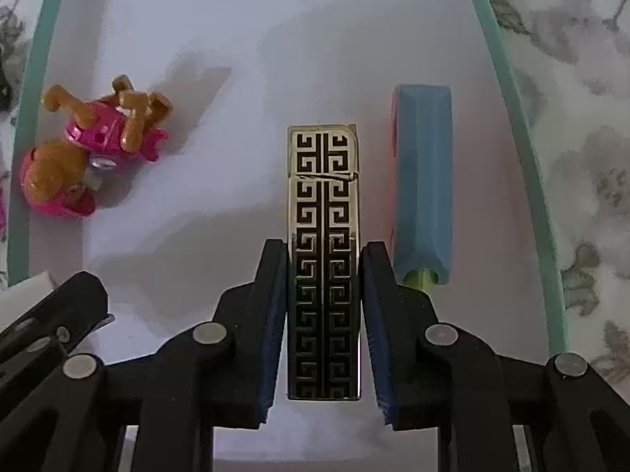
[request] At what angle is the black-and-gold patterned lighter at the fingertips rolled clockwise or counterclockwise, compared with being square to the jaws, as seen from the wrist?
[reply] 1° CW
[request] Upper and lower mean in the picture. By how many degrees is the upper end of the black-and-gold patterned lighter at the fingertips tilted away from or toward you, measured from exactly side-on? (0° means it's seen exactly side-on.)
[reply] 3° away
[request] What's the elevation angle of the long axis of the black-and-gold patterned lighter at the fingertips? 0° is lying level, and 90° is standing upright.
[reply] 1°
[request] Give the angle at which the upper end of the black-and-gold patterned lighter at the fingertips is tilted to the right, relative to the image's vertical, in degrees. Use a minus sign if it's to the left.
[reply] 1
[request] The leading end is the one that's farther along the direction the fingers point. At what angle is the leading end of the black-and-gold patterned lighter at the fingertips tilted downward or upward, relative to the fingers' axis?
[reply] 56° up
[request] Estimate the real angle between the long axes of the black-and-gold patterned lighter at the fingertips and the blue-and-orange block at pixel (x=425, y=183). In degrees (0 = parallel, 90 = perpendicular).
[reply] 4°
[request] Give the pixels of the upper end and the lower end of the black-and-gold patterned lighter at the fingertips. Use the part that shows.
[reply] (x=325, y=124) and (x=322, y=401)
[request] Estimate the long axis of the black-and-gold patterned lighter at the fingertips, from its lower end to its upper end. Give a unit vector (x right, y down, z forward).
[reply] [0.01, -0.99, 0.10]
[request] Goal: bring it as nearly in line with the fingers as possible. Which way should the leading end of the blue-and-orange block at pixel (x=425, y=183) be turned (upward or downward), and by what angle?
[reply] turn it 58° down
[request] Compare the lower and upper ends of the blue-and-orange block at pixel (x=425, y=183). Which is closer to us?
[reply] lower
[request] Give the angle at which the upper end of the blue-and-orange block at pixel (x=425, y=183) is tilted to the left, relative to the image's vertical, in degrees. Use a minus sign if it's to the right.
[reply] -2
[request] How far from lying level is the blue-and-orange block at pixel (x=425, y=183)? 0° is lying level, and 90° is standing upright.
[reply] 0°
